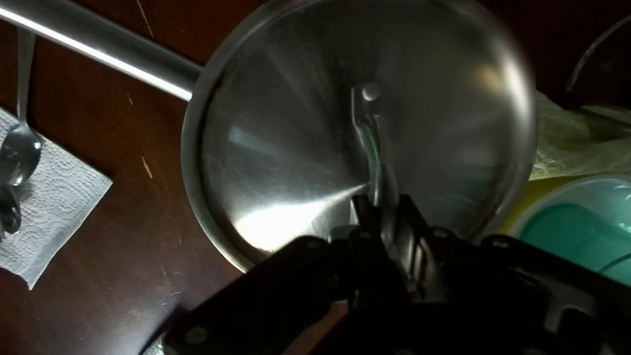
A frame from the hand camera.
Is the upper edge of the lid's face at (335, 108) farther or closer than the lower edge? closer
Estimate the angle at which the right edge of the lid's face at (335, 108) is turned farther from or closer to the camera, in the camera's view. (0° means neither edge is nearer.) farther from the camera by 7 deg
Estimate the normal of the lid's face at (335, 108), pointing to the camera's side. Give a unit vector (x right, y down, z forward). (0.06, 0.34, -0.94)
